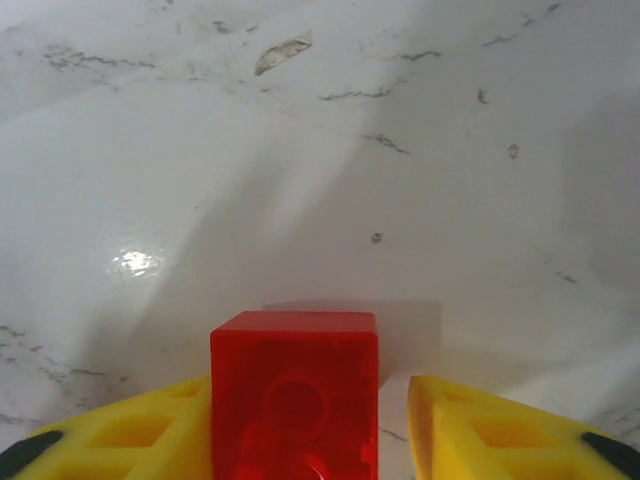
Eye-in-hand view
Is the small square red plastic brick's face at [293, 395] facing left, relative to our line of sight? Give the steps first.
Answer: Normal (right, down, forward): [-0.07, 0.03, -1.00]
Result: yep
